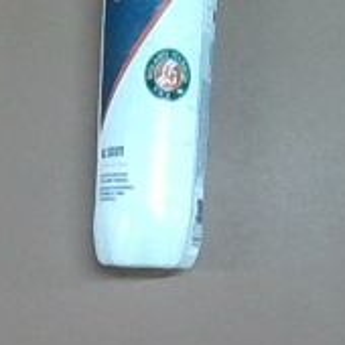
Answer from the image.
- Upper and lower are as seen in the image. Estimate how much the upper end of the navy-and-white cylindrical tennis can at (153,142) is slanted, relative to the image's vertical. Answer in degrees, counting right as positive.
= 1
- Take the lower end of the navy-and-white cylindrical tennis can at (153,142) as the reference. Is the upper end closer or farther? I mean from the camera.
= farther
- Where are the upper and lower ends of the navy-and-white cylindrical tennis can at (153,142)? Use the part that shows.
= (155,0) and (151,268)
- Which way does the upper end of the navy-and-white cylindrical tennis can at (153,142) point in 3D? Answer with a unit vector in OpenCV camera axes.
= x=0.01, y=-0.99, z=0.11
